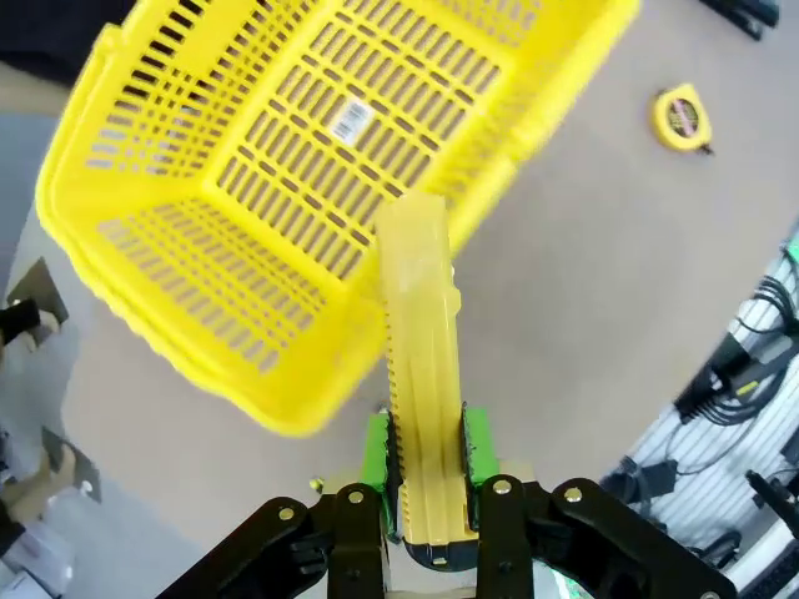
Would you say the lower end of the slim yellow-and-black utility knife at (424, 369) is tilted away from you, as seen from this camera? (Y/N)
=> Y
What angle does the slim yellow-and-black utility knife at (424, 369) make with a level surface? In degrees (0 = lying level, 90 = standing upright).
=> 3 deg
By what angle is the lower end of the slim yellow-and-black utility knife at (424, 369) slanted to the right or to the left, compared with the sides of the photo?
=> 4 deg right
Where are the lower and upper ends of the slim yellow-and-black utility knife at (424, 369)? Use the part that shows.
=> (437, 546) and (409, 191)
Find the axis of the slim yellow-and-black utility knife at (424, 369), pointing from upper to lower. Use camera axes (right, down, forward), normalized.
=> [0.09, 0.98, 0.16]
